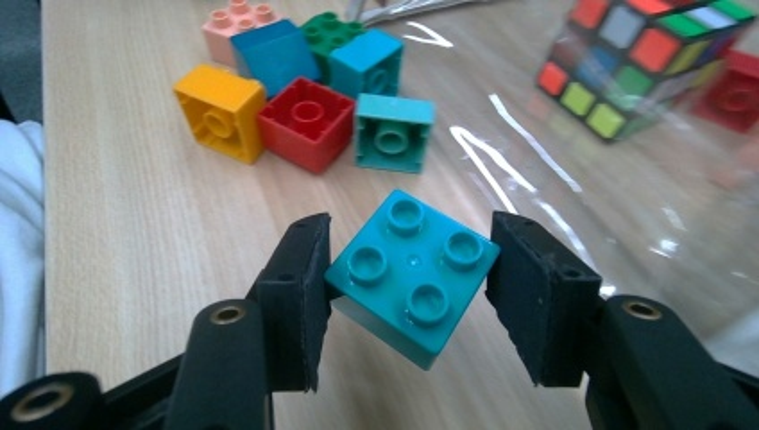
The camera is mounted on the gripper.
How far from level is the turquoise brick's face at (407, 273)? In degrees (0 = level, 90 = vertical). 5 degrees.
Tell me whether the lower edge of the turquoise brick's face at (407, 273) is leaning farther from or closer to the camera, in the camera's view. Closer to the camera.
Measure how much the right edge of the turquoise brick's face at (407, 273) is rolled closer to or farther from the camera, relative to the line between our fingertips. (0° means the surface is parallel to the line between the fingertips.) 2 degrees farther from the camera.
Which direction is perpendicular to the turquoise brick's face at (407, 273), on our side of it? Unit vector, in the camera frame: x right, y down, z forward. (0.04, -0.48, -0.87)
